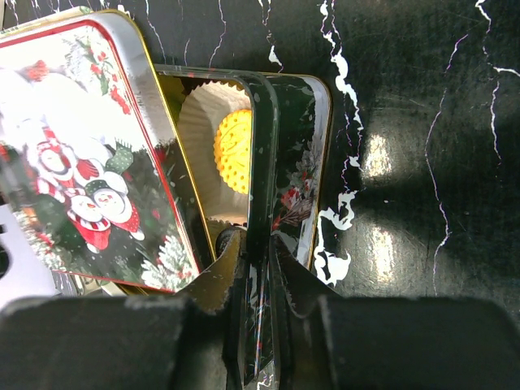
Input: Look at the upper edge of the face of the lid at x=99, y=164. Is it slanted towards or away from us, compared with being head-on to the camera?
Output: towards us
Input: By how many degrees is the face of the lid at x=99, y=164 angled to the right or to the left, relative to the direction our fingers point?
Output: to the left by 27°
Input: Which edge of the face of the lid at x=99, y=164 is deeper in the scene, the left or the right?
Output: the left edge
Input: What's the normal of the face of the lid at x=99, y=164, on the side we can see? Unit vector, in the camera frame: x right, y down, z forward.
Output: (-0.43, 0.45, -0.78)
